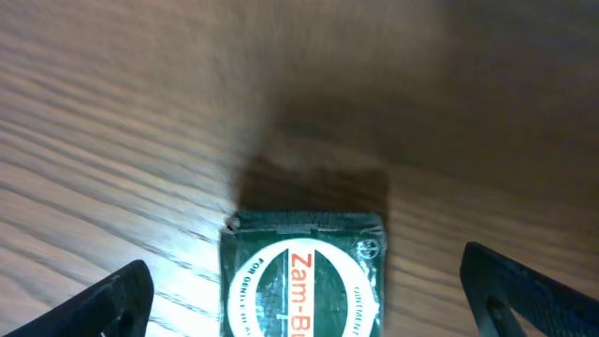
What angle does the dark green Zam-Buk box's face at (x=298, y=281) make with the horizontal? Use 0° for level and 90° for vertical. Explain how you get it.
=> Normal (right, down, forward): x=0.01, y=0.08, z=-1.00
Up: x=-0.03, y=0.09, z=-1.00
Result: 3°
